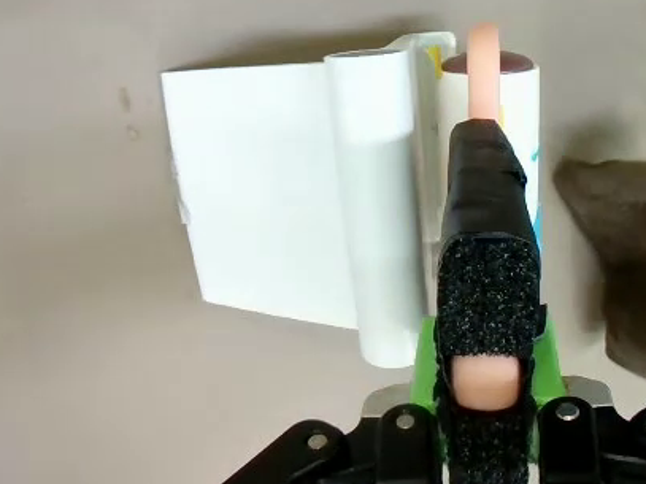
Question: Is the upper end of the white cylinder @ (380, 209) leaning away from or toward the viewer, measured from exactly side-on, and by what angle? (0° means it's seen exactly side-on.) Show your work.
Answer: Ends: upper (365, 51); lower (399, 367)
Axis, lower to upper (right, down, forward): (-0.13, -0.92, -0.37)
Result: Toward by 21 deg.

